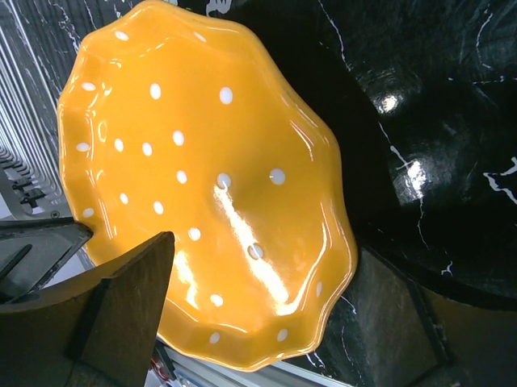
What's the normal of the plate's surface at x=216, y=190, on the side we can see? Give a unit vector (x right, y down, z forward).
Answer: (-0.56, 0.30, -0.77)
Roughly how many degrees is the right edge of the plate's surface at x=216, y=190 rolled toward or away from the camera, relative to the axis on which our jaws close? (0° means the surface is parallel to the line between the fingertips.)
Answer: 33° toward the camera
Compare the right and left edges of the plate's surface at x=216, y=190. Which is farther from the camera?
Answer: The left edge
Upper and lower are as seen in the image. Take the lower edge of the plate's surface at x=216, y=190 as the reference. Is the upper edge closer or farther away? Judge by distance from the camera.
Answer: Closer
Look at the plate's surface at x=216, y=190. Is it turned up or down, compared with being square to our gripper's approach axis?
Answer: Up
